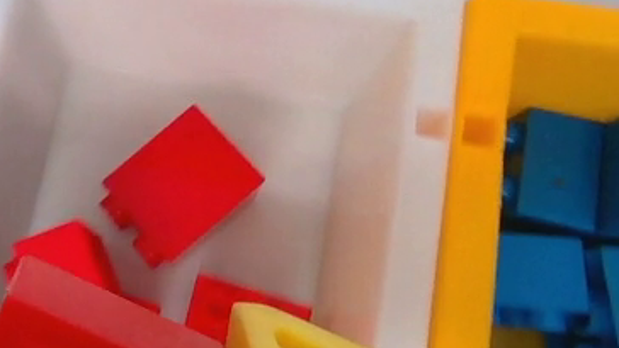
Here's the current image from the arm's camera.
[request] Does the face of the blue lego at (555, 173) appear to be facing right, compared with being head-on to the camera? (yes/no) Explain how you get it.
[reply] Normal (right, down, forward): x=0.07, y=-0.16, z=-0.98
Result: Yes
